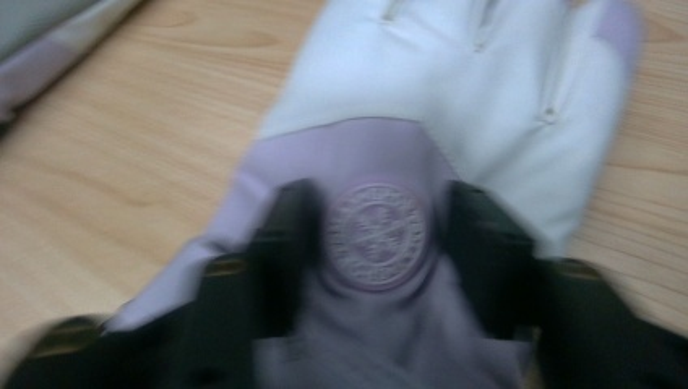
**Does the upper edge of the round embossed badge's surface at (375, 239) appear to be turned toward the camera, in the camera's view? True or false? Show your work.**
Normal (right, down, forward): [-0.13, -0.34, -0.93]
Result: false

